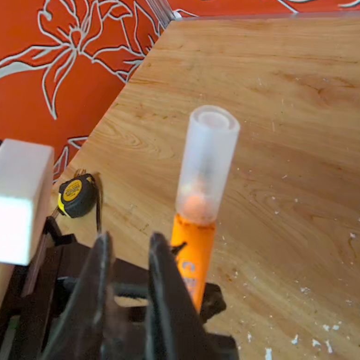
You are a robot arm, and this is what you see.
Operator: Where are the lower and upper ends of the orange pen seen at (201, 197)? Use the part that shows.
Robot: (183, 305) and (217, 106)
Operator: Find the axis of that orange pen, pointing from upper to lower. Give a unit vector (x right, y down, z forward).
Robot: x=-0.13, y=0.76, z=0.63
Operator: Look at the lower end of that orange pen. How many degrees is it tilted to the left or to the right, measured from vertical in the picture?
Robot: 10 deg left
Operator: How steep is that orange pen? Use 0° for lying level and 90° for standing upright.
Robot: 52 deg
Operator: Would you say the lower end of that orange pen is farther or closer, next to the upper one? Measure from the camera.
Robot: farther
